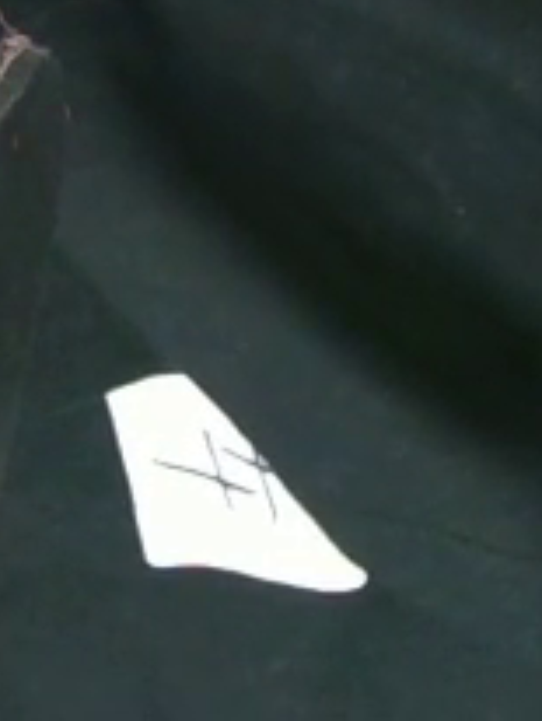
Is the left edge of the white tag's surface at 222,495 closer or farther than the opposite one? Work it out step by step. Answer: Normal (right, down, forward): (-0.23, 0.61, -0.76)
Result: farther
